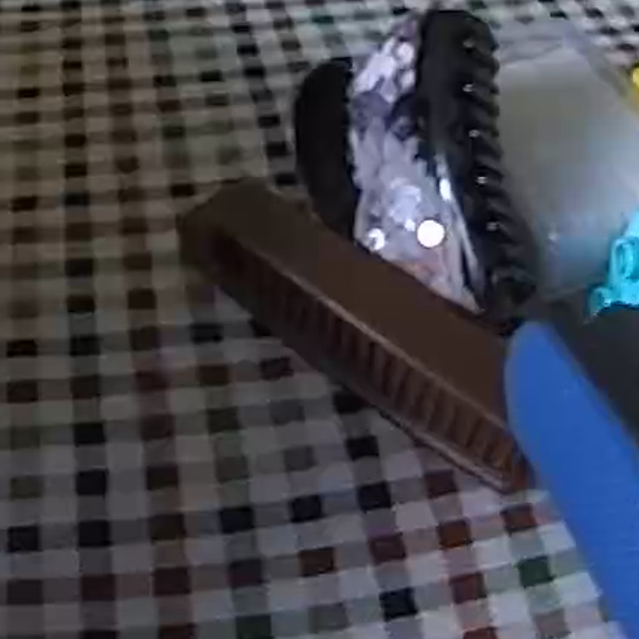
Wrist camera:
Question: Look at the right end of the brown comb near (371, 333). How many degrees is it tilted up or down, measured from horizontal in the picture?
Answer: 38° down

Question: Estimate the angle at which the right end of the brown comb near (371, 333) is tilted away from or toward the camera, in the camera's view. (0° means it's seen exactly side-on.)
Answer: 21° toward the camera

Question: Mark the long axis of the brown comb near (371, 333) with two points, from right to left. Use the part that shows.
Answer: (541, 466) and (200, 197)

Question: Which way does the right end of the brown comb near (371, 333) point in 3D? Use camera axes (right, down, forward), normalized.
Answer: [0.71, 0.59, -0.39]

